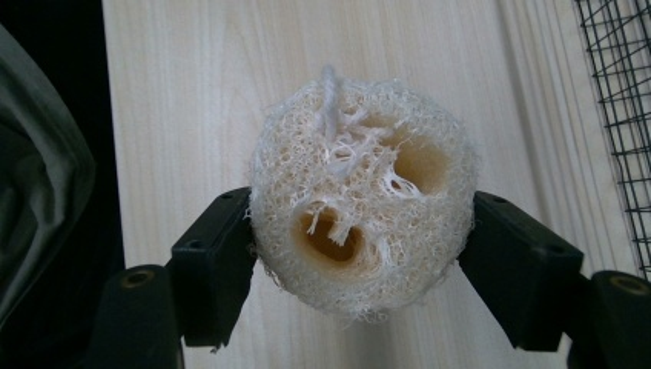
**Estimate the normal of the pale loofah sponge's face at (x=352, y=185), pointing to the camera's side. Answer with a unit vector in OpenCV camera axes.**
(0.06, 0.11, -0.99)

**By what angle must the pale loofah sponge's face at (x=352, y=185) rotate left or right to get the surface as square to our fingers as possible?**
turn it left by 3 deg

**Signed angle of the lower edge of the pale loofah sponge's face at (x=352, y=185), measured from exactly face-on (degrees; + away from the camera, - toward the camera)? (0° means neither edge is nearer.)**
6

